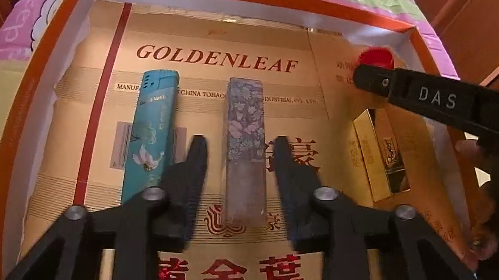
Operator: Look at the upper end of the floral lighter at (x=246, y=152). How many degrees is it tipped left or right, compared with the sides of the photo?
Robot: right by 1°
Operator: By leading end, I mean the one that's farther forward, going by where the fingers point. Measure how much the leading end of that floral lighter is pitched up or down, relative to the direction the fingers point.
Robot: up by 39°
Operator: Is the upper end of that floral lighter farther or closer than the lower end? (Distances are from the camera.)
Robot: farther
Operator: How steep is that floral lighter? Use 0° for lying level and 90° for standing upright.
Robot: 1°
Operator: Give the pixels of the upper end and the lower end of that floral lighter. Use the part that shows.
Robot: (x=247, y=77) and (x=245, y=226)
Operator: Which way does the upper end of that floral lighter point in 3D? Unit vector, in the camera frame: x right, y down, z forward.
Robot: (0.00, -0.93, 0.37)
